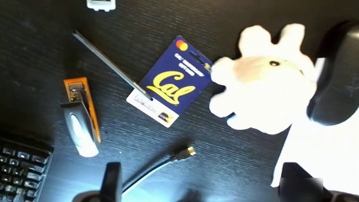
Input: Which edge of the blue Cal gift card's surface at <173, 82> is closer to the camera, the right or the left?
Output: left
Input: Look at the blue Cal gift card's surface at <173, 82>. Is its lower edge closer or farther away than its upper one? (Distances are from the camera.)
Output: farther away
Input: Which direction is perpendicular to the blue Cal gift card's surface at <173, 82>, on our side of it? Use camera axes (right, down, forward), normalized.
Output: [0.18, 0.45, -0.87]
